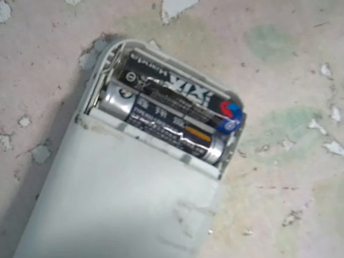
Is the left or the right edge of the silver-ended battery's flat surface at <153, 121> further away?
right

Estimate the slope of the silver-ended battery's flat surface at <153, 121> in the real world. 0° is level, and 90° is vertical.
15°

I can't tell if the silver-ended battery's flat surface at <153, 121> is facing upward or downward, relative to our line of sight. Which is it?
up

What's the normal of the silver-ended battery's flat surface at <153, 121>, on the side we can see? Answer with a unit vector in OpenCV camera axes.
x=0.35, y=-0.29, z=-0.89

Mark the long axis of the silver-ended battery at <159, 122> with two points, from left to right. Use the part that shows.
<103, 91> and <221, 156>

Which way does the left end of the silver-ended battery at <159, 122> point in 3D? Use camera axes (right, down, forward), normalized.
x=-0.86, y=-0.46, z=-0.21

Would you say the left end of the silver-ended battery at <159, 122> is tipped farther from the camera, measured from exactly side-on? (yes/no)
no

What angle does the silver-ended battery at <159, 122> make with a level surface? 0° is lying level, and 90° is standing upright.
7°

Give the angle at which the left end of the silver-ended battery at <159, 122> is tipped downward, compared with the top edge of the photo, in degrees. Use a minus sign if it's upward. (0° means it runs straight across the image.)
-29

